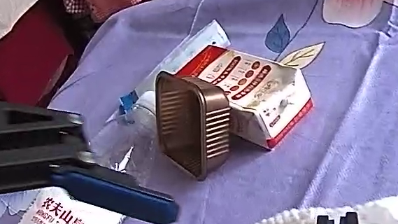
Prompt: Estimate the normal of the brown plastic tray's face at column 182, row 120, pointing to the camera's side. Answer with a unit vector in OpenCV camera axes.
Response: (-0.74, 0.19, -0.65)

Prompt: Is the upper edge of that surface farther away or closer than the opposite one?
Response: Closer.

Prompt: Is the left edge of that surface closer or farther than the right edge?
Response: Farther.

